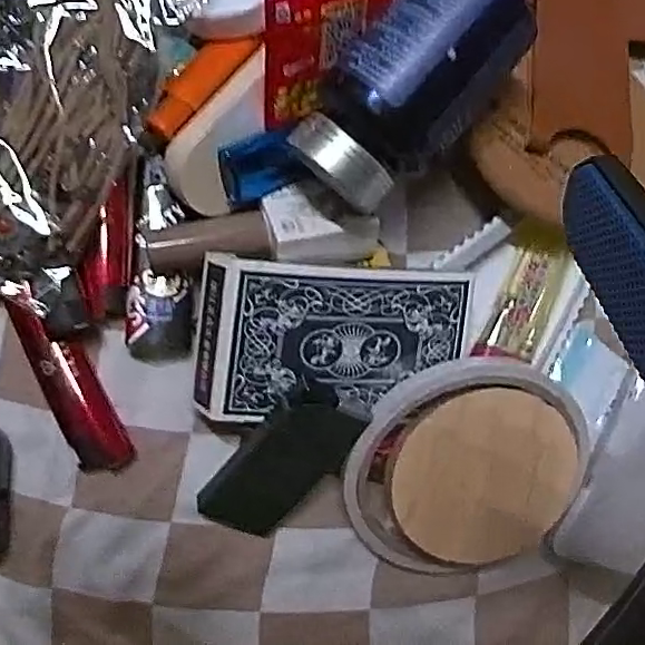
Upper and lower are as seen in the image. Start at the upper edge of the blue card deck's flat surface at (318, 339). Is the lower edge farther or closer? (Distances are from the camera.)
Farther.

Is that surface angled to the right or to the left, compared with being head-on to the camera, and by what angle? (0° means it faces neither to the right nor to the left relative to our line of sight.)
14 degrees right.

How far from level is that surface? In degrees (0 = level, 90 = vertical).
16 degrees.

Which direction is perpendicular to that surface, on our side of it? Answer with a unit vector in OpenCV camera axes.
(0.24, 0.24, -0.94)

